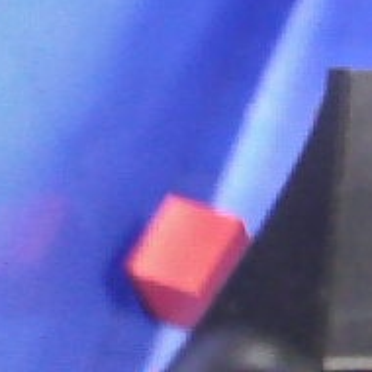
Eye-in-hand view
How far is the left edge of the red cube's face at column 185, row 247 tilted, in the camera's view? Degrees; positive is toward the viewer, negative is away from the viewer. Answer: -14
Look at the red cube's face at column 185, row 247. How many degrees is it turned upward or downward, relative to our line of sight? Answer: up by 30°
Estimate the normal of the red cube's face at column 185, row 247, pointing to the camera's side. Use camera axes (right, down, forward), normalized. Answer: (-0.21, -0.53, -0.82)
